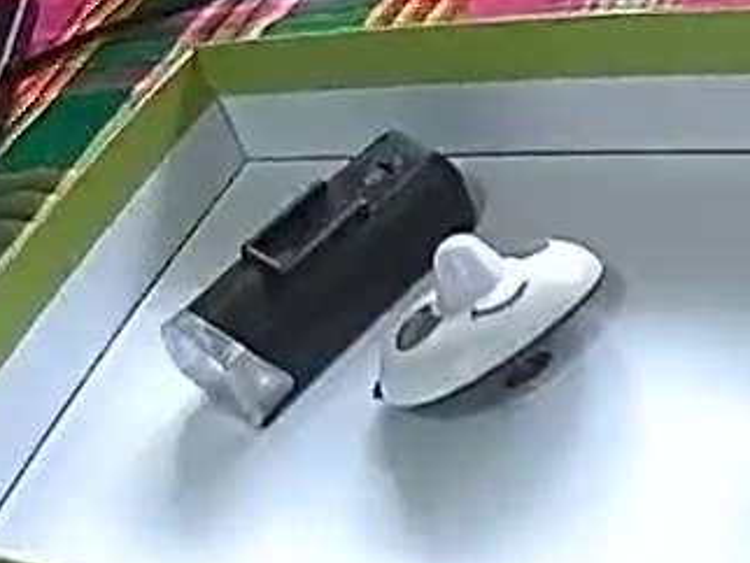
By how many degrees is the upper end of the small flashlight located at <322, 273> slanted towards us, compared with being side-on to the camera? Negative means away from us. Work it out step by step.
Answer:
Ends: upper <442, 153>; lower <204, 396>
Axis, lower to upper (right, down, forward): (0.66, -0.66, 0.36)
Result: -20
